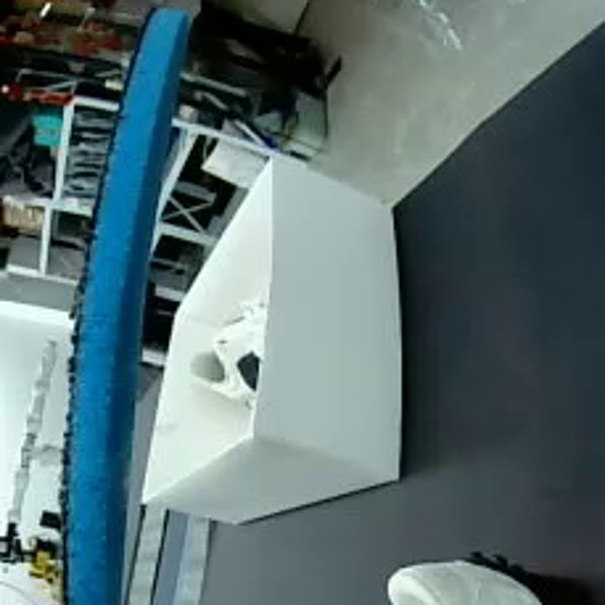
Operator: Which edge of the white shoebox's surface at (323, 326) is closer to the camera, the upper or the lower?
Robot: Lower
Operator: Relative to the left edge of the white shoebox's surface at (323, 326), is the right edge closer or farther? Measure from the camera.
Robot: Farther
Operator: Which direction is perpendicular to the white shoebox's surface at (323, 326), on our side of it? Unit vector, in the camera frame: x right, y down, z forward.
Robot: x=0.52, y=-0.44, z=-0.73
